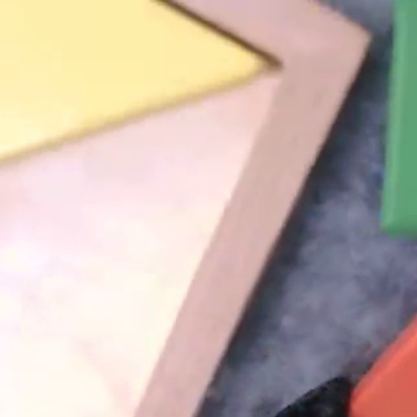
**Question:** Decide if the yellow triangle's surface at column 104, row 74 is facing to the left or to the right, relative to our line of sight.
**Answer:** Left.

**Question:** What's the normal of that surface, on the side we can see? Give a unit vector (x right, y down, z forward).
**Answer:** (-0.25, 0.20, -0.95)

